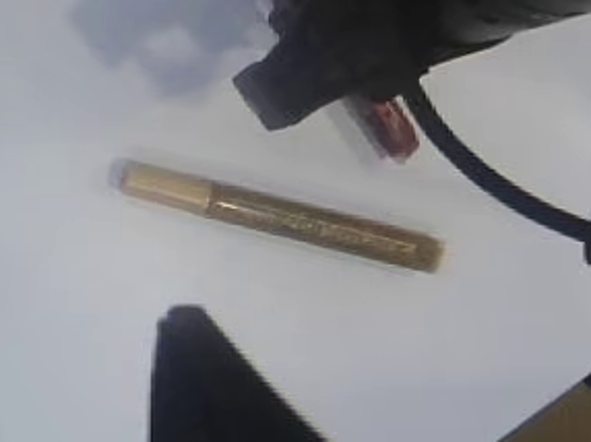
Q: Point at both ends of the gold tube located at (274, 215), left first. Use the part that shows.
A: (120, 176) and (442, 258)
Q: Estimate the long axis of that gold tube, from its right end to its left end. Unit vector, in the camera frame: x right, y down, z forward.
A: (-0.90, -0.22, -0.38)
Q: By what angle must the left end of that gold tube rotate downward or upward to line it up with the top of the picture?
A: turn it 14 degrees downward
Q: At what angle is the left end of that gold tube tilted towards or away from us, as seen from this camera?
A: 22 degrees towards us
